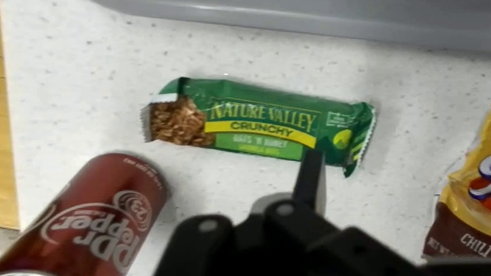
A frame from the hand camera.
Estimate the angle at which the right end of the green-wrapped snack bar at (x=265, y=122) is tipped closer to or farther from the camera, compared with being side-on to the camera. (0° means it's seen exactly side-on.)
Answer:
3 degrees closer to the camera
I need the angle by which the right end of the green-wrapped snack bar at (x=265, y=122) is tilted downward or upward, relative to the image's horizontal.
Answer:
8 degrees downward
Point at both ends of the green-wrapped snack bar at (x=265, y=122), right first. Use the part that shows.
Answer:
(x=373, y=136) and (x=144, y=105)
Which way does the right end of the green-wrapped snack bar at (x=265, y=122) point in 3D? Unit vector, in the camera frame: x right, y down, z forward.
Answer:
(0.99, 0.14, -0.08)
